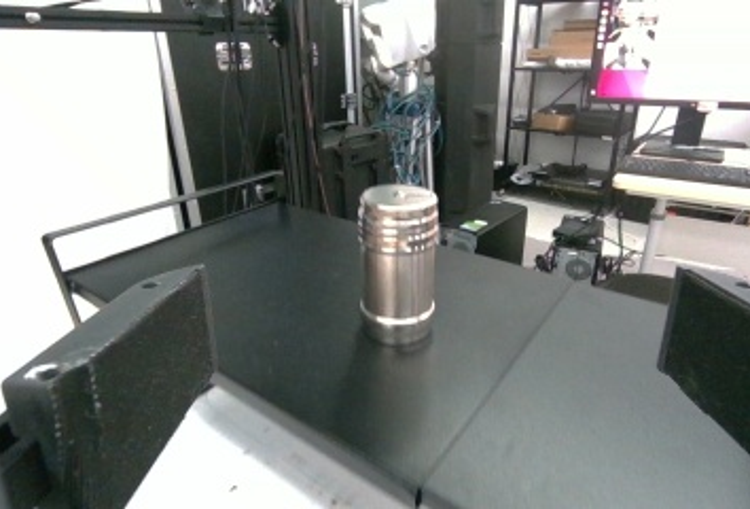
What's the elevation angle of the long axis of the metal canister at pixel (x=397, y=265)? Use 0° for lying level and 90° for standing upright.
88°.

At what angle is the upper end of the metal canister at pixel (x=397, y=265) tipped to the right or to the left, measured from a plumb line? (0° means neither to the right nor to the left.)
2° right.

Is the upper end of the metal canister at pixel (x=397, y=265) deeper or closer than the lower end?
Closer.

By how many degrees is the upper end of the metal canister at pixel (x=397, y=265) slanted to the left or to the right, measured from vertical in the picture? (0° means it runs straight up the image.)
1° right.

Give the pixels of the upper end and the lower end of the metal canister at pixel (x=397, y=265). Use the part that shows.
(x=399, y=185) and (x=396, y=346)

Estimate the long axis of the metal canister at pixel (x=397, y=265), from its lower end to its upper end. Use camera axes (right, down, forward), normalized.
x=0.00, y=-0.92, z=-0.40

